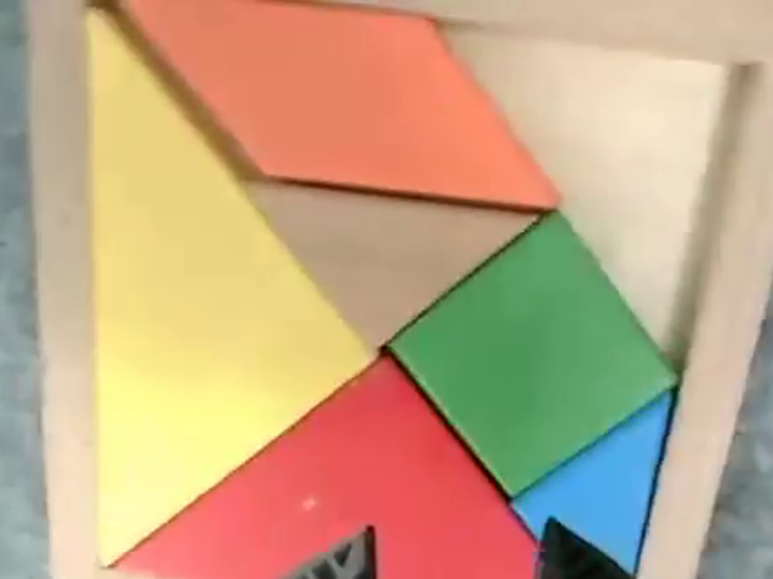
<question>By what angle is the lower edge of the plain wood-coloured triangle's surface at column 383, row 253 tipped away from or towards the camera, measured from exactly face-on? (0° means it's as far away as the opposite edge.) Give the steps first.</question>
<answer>Normal (right, down, forward): [-0.12, 0.13, -0.98]
Result: 5° away</answer>
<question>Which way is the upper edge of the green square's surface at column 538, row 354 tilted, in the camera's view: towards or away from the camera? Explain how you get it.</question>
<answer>Normal (right, down, forward): [-0.16, 0.17, -0.97]
Result: towards</answer>
